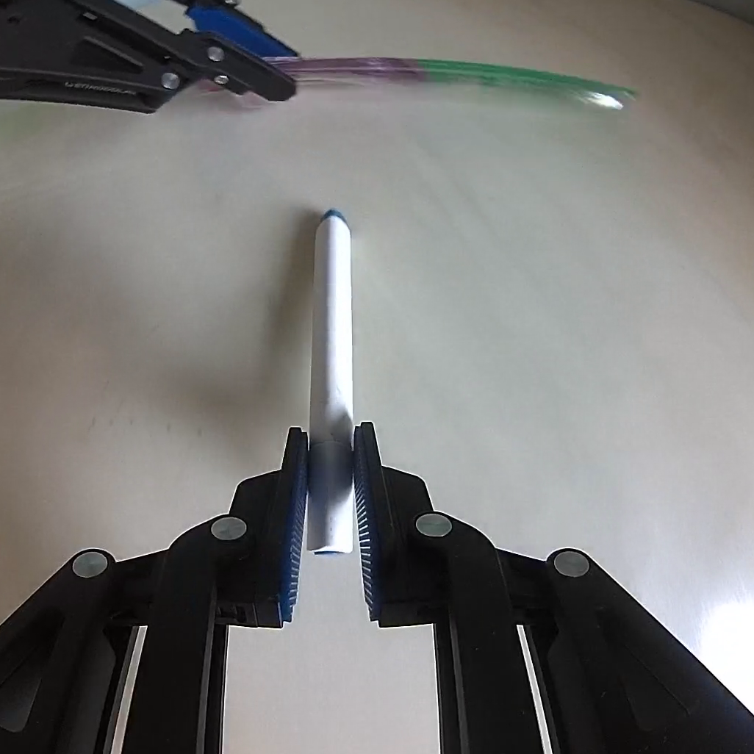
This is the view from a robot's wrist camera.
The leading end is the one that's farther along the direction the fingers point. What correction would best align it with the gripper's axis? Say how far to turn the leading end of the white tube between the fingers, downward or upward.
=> turn it 42 degrees down
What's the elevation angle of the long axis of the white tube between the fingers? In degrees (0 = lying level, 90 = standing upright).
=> 12 degrees
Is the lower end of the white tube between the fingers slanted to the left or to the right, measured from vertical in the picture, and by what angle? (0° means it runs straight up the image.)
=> 1 degree left
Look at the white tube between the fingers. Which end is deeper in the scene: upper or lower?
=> upper
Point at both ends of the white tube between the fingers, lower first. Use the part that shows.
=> (329,553) and (334,209)
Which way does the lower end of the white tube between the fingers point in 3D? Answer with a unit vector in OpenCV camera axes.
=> (0.04, 0.89, -0.46)
